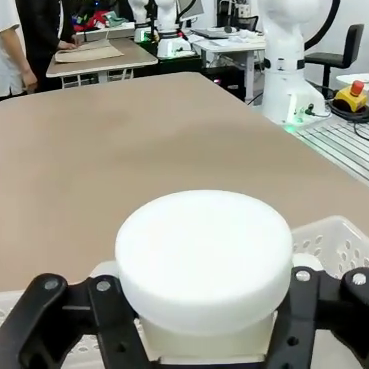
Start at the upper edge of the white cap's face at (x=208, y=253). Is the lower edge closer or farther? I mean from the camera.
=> Closer
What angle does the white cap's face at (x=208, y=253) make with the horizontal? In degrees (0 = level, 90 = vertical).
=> 5°
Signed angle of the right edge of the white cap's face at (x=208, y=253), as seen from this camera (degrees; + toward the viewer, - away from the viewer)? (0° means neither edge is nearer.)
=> 7
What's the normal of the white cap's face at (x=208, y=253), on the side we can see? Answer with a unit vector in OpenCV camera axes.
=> x=-0.11, y=-0.84, z=-0.53
